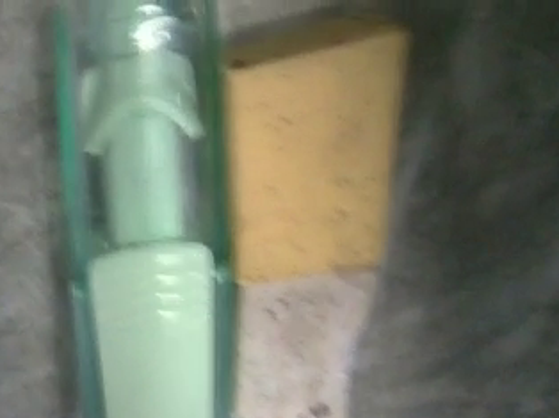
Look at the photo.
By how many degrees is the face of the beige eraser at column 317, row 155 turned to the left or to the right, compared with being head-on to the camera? right by 18°
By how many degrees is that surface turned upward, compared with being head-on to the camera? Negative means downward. -21
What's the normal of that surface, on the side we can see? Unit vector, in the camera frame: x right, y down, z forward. (0.25, 0.41, -0.88)
